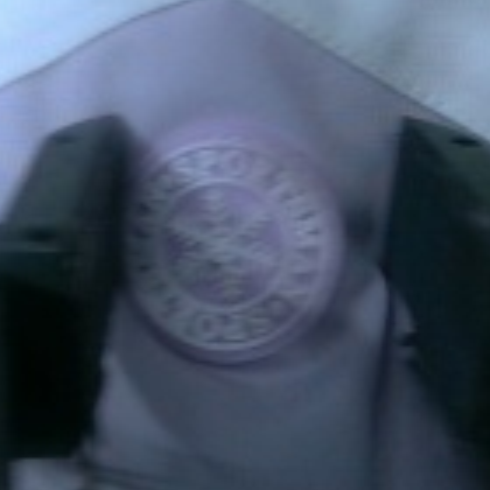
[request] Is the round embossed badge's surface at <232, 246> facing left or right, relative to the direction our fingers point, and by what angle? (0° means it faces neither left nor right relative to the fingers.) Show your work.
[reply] Normal (right, down, forward): x=-0.01, y=-0.04, z=-1.00
Fingers: x=-0.08, y=-0.41, z=0.91
Result: Left by 6 degrees
